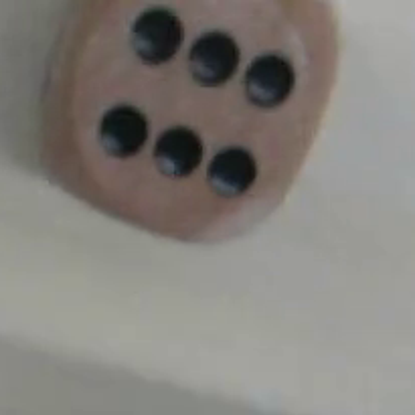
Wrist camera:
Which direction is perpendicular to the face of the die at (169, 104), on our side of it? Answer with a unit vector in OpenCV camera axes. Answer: x=0.19, y=0.24, z=-0.95
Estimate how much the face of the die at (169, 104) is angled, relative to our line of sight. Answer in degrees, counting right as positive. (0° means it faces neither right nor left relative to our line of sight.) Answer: 9
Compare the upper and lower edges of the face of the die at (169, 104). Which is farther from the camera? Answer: the lower edge
